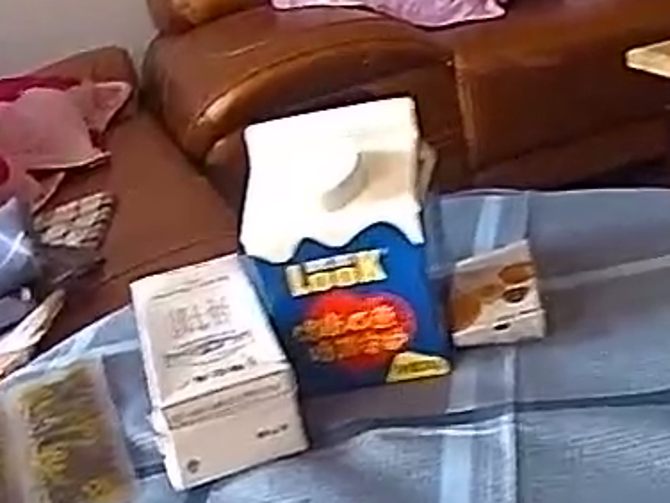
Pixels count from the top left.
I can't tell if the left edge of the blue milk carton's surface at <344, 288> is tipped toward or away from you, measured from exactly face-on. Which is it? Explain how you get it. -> Normal (right, down, forward): (-0.15, 0.37, -0.92)
Result: Away from me.
